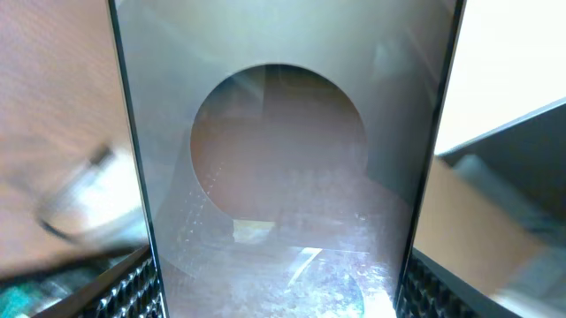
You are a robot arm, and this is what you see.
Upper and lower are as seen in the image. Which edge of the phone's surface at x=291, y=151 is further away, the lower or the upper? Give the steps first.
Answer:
Normal (right, down, forward): x=-0.07, y=0.36, z=-0.93
Result: the lower edge
